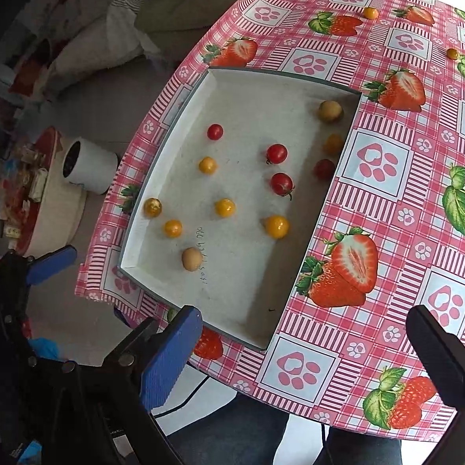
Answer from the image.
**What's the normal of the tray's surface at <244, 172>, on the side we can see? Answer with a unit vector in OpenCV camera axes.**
[-0.37, -0.13, -0.92]

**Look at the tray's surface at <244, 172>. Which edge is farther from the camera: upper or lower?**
Upper.

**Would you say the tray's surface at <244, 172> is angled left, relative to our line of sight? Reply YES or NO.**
YES

